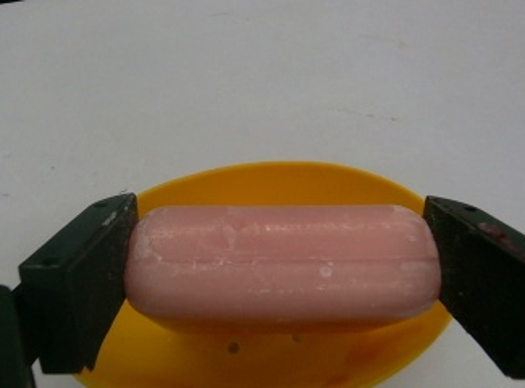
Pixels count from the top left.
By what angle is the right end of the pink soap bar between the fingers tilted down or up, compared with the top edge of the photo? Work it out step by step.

Ends: right (x=438, y=268); left (x=125, y=269)
Result: 0°

